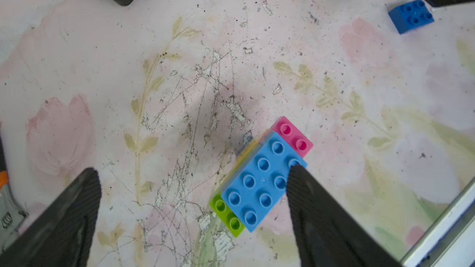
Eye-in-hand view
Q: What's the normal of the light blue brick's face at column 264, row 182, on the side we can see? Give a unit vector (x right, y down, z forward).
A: x=0.02, y=0.03, z=-1.00
